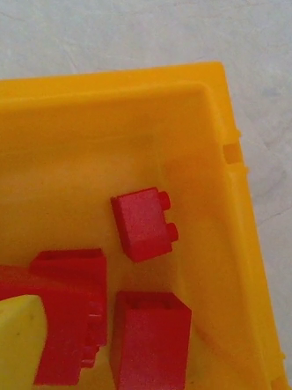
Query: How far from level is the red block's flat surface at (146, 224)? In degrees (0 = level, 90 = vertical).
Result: 2°
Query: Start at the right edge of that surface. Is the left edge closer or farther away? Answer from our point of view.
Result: closer
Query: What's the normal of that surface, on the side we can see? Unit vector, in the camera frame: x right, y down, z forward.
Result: [0.22, 0.02, -0.98]
